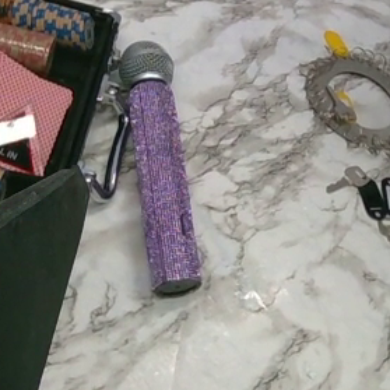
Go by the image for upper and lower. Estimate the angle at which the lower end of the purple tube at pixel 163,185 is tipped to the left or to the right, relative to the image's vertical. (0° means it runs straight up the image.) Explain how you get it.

Ends: lower 180,293; upper 146,80
Result: 9° right

